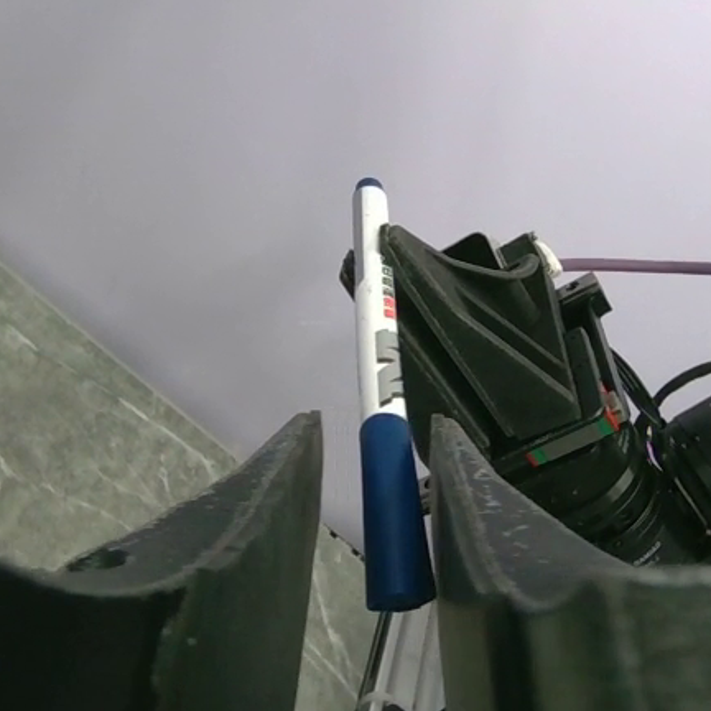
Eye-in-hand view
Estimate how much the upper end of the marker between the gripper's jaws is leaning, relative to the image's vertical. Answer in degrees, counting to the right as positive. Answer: -6
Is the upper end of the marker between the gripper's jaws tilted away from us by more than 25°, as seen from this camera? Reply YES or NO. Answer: YES
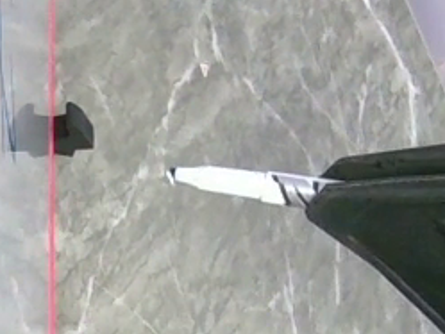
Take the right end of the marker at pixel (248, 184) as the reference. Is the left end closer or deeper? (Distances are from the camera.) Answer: Deeper
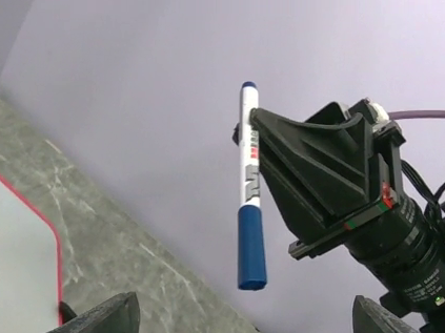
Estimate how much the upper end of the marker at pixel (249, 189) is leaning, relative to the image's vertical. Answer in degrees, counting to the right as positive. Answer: -2
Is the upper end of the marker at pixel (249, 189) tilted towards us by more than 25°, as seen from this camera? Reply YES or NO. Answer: NO
